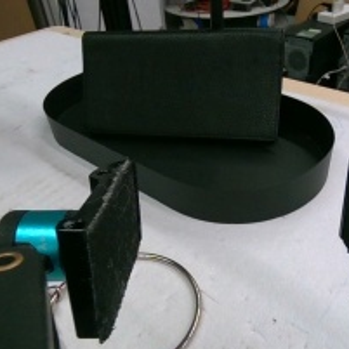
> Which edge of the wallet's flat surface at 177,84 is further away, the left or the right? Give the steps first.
Normal (right, down, forward): [-0.30, 0.07, -0.95]
Result: Left
